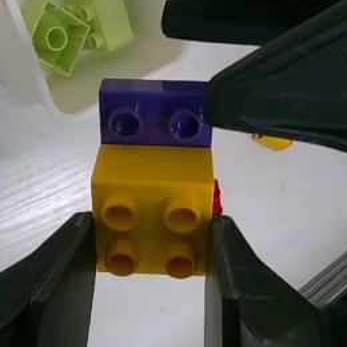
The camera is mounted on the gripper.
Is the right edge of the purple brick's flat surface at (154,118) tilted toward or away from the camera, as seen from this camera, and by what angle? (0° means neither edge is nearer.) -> toward the camera by 4°
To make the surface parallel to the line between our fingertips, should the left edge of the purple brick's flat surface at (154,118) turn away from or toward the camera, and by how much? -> turn it toward the camera by 3°
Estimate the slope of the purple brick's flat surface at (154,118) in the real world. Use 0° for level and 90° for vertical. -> 45°
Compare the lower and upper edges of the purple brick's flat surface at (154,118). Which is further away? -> the lower edge
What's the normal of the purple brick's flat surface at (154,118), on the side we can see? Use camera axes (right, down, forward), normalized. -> (-0.04, 0.39, -0.92)
